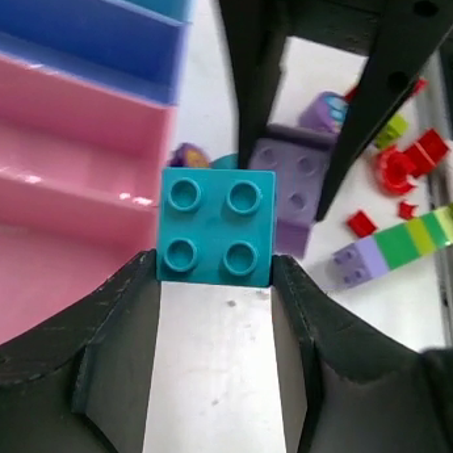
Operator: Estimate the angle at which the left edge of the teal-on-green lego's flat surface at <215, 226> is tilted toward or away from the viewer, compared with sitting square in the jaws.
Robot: 6 degrees away
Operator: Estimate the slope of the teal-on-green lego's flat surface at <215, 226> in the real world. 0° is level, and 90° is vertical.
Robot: 37 degrees
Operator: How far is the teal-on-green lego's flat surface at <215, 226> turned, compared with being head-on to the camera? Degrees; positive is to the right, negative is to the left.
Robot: -8
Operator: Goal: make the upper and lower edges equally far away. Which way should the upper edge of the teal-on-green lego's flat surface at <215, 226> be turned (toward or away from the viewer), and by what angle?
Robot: turn it 1 degree away from the viewer
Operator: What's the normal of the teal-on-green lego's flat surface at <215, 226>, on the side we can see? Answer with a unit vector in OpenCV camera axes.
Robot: (-0.11, 0.02, -0.99)
